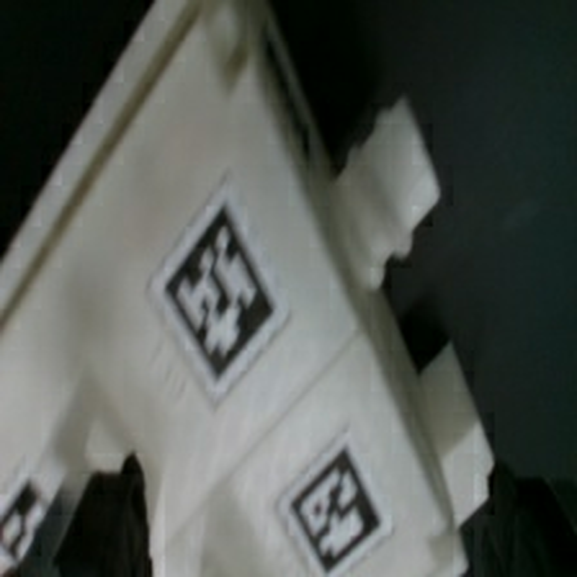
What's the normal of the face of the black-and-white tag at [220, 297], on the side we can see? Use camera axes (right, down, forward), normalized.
(0.01, 0.46, -0.89)

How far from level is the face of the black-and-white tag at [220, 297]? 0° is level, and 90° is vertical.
1°.

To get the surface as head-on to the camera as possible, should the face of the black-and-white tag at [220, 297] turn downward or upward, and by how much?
Turn it upward by 28°.

